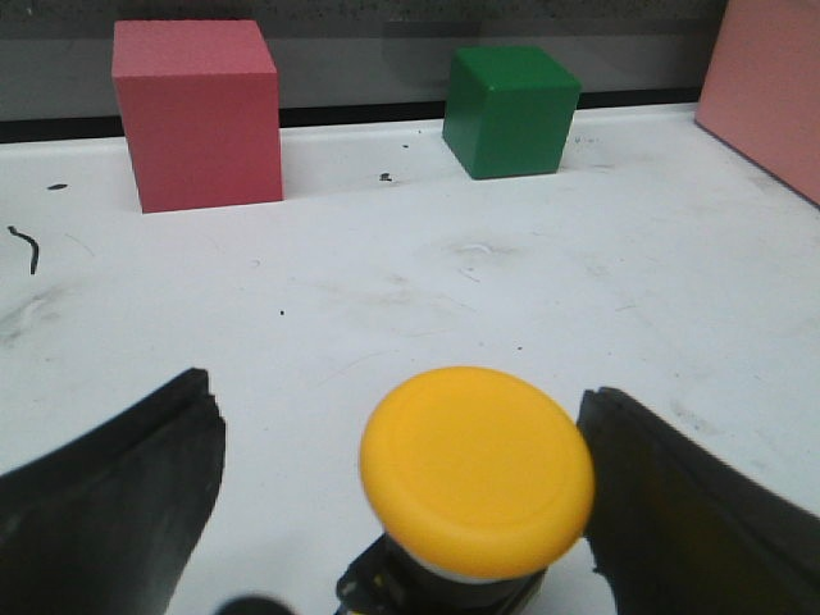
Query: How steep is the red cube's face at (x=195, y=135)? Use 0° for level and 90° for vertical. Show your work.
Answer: Normal (right, down, forward): x=0.31, y=0.67, z=-0.67
Up: x=0.10, y=-0.74, z=-0.66
Result: 89 degrees
